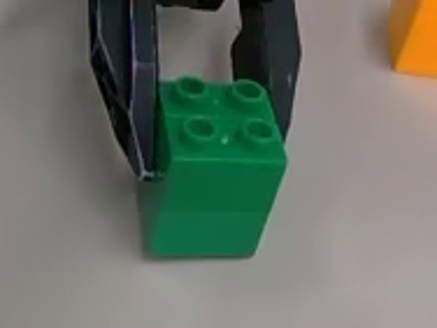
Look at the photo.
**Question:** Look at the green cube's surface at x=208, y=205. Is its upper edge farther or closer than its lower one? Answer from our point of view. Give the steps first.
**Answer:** Normal (right, down, forward): [0.14, 0.68, -0.72]
Result: Closer.

